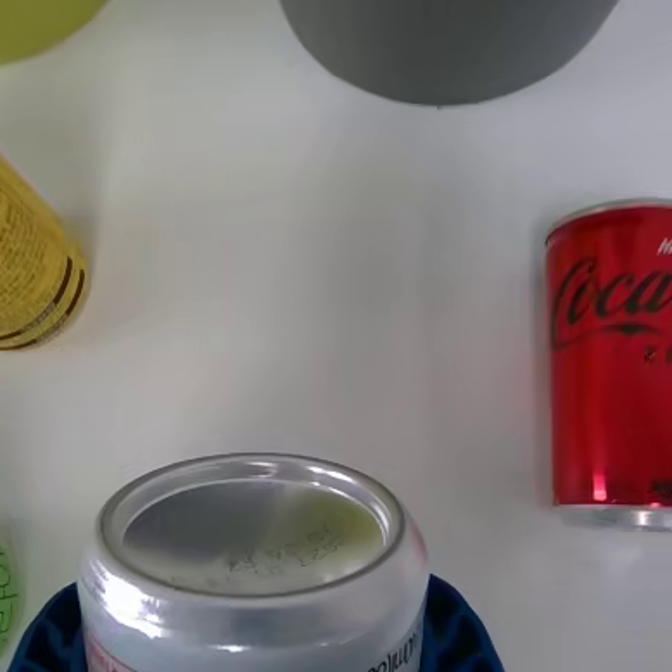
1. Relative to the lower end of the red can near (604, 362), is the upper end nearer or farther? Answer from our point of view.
Farther.
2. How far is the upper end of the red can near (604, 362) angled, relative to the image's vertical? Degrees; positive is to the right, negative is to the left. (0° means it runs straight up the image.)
1
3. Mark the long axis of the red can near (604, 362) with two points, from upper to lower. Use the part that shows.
(606, 202) and (602, 523)
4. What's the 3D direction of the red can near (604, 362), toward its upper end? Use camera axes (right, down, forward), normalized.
x=0.10, y=-0.96, z=0.26
